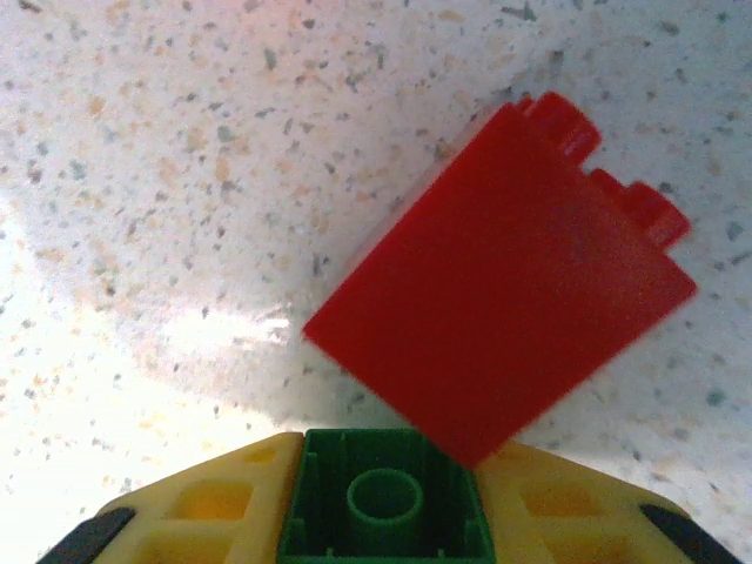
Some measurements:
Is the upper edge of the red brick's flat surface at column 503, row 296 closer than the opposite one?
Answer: Yes.
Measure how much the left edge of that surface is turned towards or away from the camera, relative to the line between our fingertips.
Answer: Away by 7°.
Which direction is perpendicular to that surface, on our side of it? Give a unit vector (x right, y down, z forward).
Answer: (-0.14, 0.32, -0.94)
